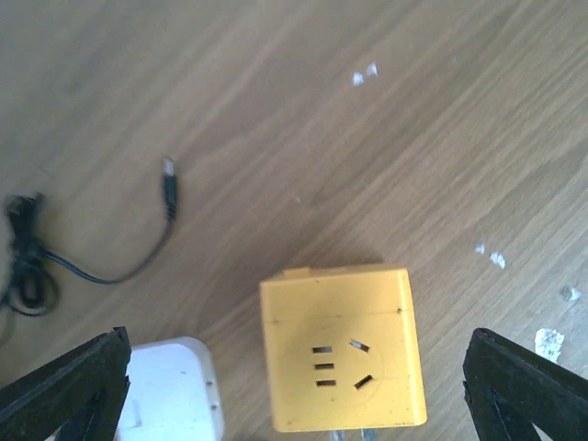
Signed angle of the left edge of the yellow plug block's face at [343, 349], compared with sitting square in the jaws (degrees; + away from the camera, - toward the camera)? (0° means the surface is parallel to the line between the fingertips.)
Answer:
7
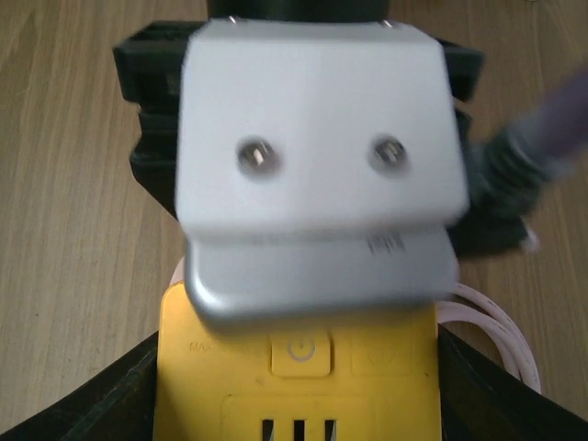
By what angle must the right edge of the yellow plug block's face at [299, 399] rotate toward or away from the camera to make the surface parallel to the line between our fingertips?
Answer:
turn it 3 deg toward the camera
